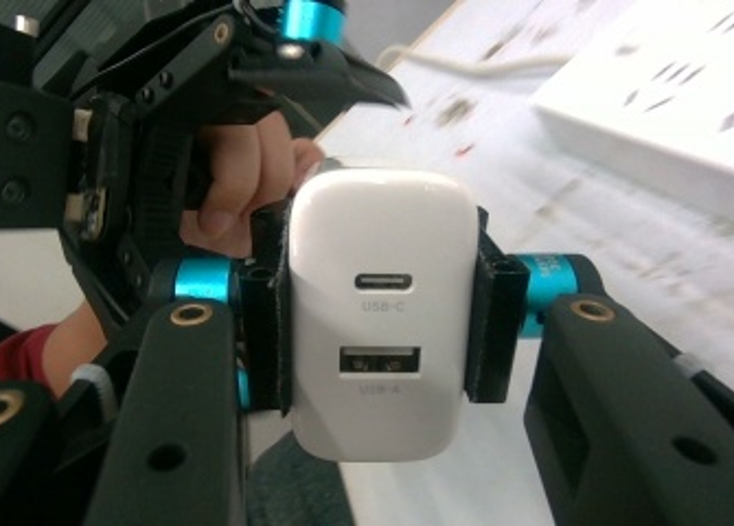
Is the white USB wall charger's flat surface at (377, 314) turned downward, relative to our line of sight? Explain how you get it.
Normal (right, down, forward): (0.04, 0.19, -0.98)
Result: Yes
